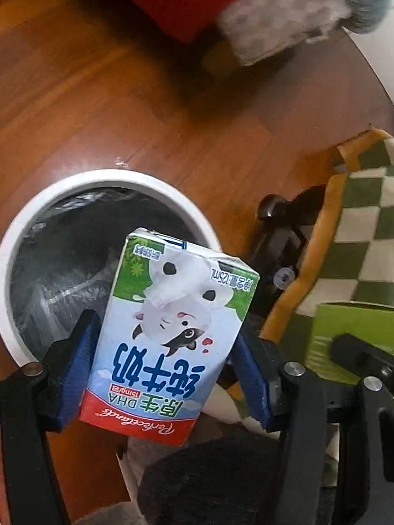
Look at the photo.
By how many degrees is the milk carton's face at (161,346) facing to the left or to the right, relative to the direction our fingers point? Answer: Right by 3 degrees
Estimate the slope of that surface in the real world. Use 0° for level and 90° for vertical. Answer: 24 degrees
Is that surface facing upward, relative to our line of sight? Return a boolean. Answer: False
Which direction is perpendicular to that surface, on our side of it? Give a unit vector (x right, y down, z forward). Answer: [0.18, 0.19, -0.97]
